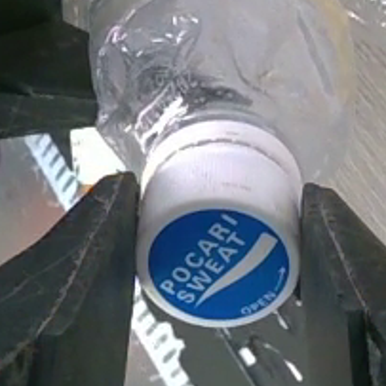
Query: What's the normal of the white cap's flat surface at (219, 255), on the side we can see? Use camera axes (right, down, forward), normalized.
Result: [0.00, 0.44, -0.90]
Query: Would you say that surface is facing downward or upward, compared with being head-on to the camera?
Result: Downward
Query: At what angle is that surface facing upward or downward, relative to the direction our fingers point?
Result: 30° upward
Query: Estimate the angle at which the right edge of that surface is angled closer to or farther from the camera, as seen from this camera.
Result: 2° farther from the camera
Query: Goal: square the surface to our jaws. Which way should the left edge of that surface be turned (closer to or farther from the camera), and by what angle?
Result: Turn it 3° farther from the camera
